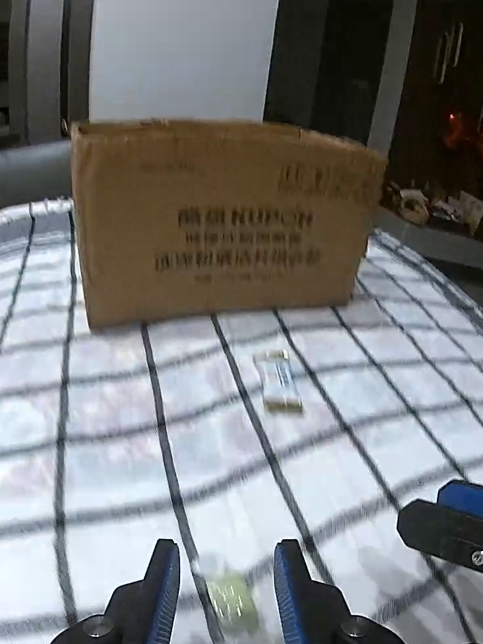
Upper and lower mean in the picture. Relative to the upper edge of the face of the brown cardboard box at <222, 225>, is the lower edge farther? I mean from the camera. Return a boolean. true
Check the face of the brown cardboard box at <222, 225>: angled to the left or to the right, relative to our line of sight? to the right
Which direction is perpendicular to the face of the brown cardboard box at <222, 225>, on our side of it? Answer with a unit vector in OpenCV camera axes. (0.33, 0.56, -0.76)
